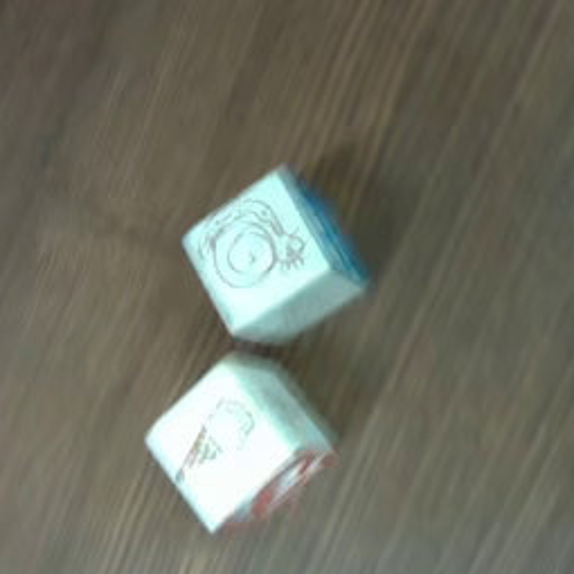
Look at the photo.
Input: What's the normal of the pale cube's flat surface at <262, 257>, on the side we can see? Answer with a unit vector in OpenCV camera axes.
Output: (-0.42, -0.18, -0.89)
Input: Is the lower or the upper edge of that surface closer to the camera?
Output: lower
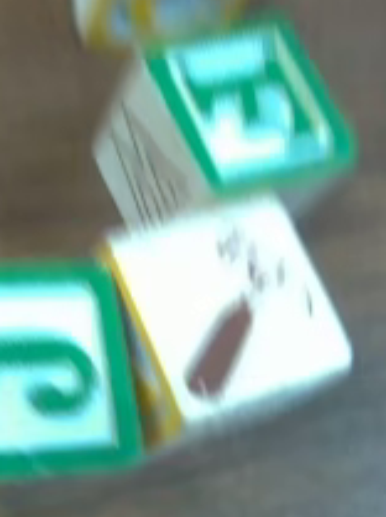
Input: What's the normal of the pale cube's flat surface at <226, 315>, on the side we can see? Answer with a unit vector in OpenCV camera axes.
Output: (0.35, -0.40, -0.85)
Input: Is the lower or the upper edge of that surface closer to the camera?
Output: lower
